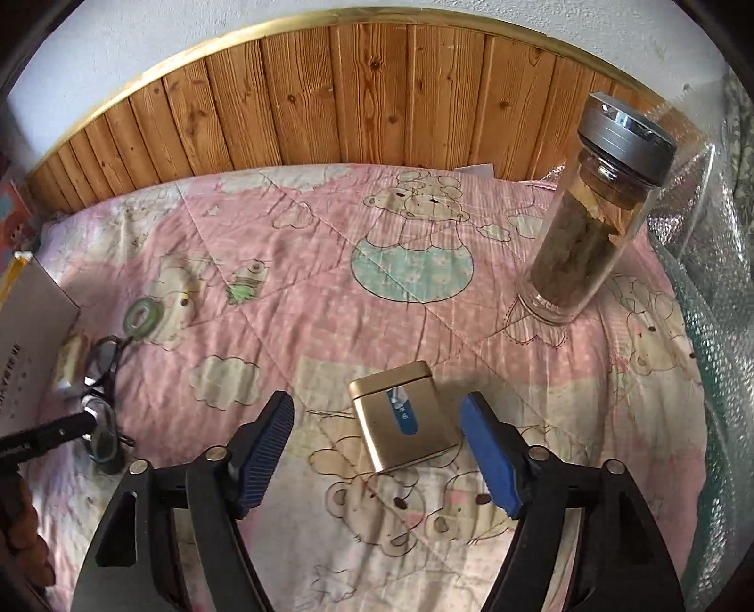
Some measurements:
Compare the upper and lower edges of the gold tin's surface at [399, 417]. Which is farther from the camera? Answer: upper
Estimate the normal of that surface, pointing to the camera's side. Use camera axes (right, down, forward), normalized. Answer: (-0.07, -0.55, -0.83)
